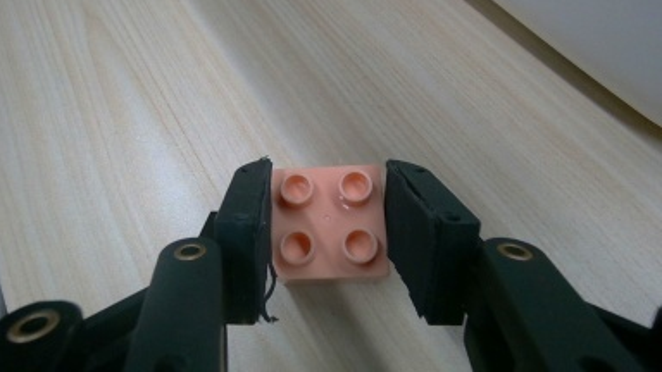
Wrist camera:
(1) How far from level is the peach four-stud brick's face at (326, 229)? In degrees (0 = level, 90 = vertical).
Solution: 3 deg
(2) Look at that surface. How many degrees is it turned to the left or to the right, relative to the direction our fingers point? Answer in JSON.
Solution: {"direction": "left", "degrees": 5}
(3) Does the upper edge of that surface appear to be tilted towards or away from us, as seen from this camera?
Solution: away
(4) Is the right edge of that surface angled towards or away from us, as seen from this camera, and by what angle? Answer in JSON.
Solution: {"direction": "away", "degrees": 1}
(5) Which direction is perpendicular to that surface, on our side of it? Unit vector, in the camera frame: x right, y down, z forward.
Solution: (0.02, -0.27, -0.96)
